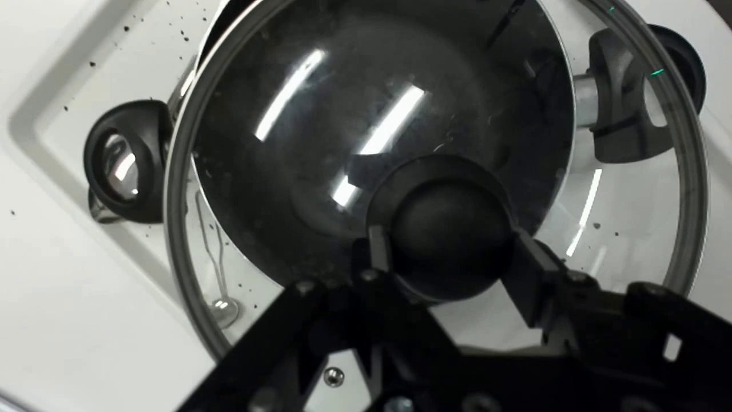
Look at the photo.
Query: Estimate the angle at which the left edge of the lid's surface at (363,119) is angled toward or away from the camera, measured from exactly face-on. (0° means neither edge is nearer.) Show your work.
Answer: Normal (right, down, forward): [0.00, 0.16, -0.99]
Result: 0 degrees
